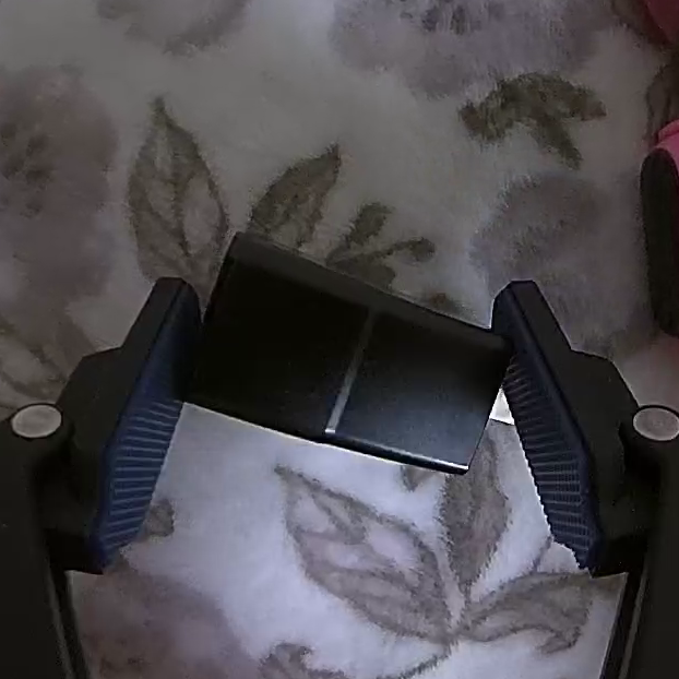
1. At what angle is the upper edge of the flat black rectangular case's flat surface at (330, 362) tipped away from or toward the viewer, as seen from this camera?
Toward by 15°
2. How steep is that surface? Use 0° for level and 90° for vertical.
12°
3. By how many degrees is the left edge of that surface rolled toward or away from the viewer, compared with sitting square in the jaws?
Toward by 3°
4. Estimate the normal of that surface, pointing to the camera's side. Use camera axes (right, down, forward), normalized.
x=0.07, y=0.23, z=-0.97
